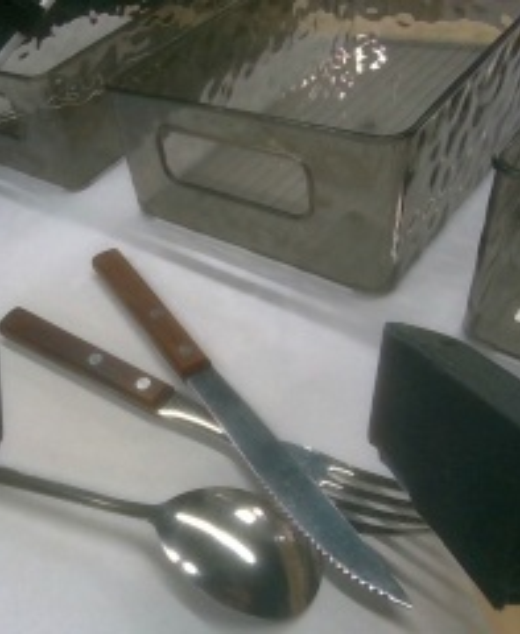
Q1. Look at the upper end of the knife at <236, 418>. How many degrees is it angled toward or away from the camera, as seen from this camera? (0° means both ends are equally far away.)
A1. 35° away.

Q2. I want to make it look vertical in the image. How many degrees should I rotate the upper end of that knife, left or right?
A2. Turn it 39° right.

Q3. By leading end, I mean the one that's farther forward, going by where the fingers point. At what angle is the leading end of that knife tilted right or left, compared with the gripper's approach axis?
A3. 28° left.

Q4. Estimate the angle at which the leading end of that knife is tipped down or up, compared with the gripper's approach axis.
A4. 21° up.

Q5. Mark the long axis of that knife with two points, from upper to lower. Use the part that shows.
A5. <100, 253> and <398, 615>

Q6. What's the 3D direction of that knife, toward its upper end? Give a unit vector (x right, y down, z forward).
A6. [-0.58, -0.57, 0.58]

